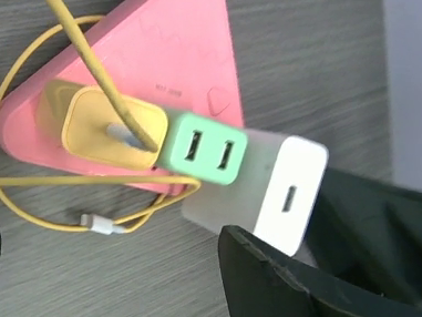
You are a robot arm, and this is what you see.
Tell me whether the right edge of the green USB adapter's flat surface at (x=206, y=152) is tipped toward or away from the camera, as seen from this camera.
away
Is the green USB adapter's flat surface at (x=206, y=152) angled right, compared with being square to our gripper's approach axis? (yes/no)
yes
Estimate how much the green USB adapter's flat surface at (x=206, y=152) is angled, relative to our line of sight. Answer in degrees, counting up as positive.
-10
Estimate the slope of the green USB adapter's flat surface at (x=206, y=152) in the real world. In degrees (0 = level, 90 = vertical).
5°
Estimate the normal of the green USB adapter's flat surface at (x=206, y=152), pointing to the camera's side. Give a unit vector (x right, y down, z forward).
[0.61, 0.15, -0.78]
